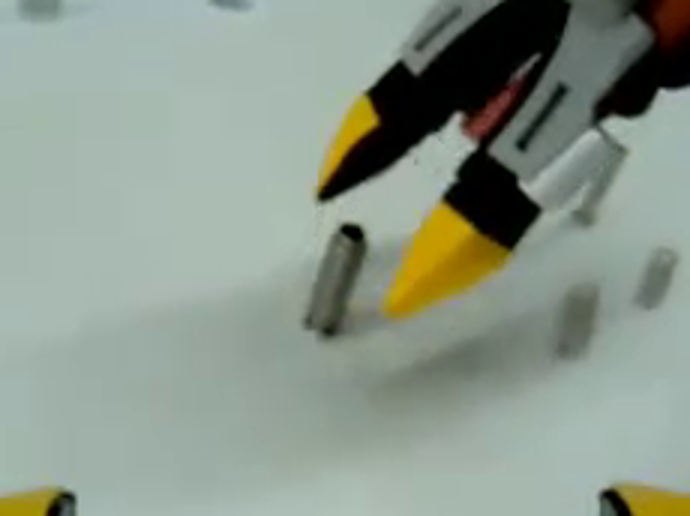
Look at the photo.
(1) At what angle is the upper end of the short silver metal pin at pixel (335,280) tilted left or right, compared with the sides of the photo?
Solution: Right by 20 degrees.
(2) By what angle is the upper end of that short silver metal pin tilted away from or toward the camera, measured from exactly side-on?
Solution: Toward by 44 degrees.
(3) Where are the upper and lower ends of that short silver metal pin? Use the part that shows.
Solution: (355,225) and (316,335)
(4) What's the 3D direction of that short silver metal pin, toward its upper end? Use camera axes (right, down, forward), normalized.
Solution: x=0.25, y=-0.71, z=-0.66
